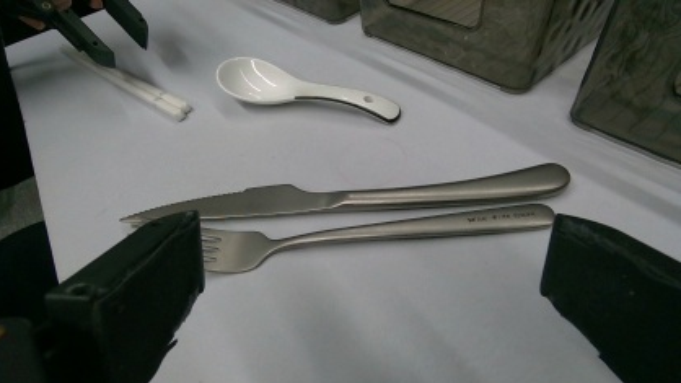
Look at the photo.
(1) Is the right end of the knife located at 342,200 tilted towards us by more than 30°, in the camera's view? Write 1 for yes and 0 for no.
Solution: 0
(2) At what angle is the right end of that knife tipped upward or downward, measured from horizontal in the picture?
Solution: 3° up
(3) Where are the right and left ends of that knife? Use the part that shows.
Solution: 570,189 and 120,210
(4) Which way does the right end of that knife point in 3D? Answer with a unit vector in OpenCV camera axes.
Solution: (0.98, -0.05, -0.17)
